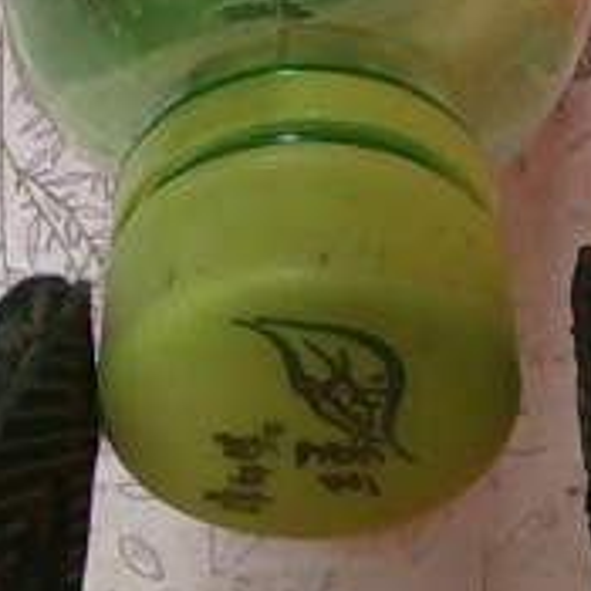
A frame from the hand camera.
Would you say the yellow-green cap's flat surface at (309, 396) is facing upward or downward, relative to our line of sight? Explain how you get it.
Normal (right, down, forward): x=-0.04, y=0.64, z=-0.77
Result: downward
